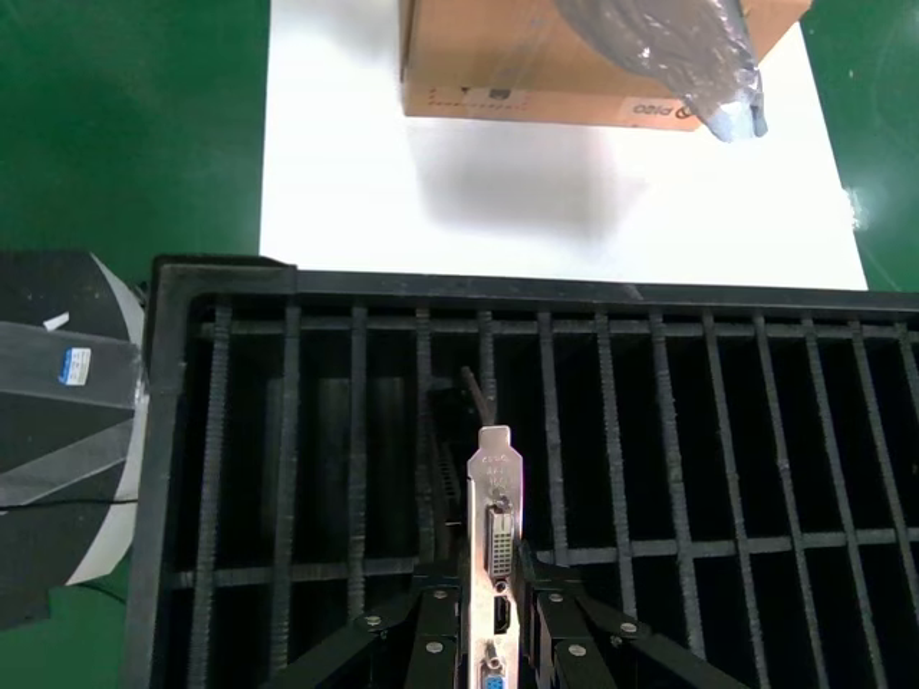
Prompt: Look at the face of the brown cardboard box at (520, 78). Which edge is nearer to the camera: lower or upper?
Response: upper

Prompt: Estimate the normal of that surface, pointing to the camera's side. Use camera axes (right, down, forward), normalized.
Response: (0.05, 0.97, -0.25)

